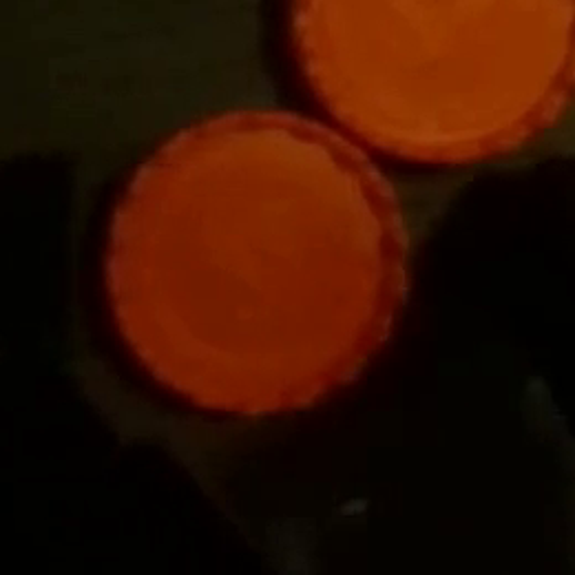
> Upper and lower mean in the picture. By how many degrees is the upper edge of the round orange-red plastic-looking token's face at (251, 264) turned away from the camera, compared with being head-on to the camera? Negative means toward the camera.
-12
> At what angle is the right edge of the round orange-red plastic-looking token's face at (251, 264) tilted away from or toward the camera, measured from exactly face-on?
away by 11 degrees
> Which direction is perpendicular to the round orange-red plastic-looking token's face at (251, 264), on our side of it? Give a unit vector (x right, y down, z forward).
x=0.22, y=0.21, z=-0.95
